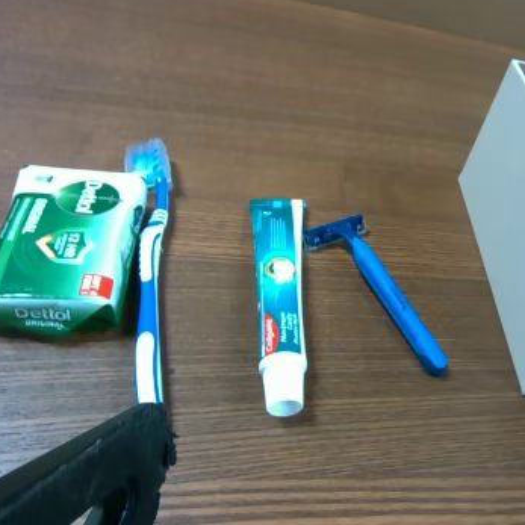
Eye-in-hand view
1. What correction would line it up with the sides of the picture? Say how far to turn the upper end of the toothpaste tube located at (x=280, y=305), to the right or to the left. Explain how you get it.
Ends: upper (x=278, y=198); lower (x=281, y=417)
Result: Turn it 1° to the right.
